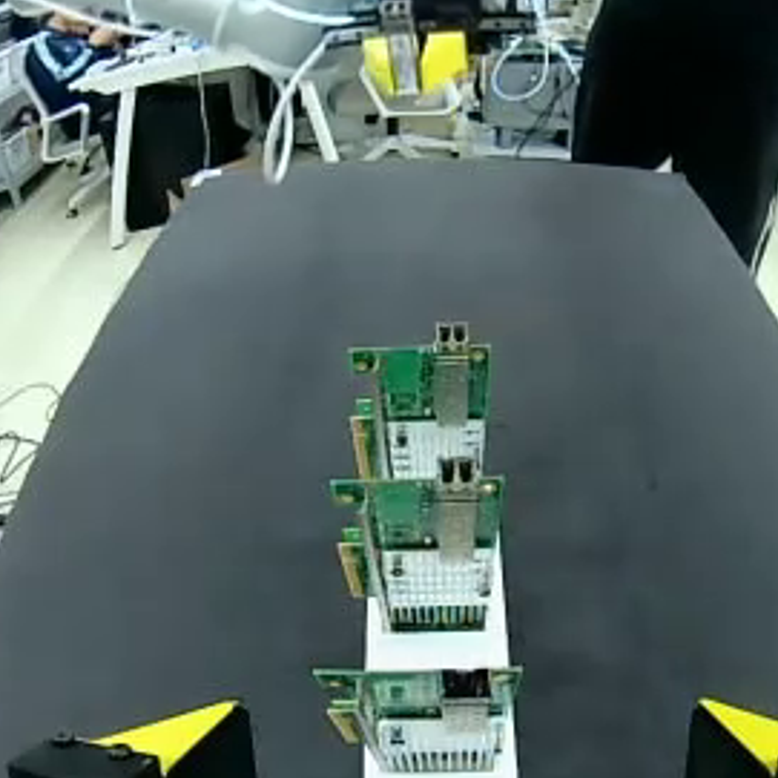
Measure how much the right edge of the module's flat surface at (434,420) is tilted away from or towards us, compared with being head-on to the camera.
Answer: Towards us by 4°
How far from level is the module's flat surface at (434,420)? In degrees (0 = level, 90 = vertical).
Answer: 87°
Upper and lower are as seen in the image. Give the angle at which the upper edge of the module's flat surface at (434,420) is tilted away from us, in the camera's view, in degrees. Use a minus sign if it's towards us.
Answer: -44
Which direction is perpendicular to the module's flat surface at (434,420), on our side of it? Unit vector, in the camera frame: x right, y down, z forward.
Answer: x=-0.10, y=0.66, z=-0.74
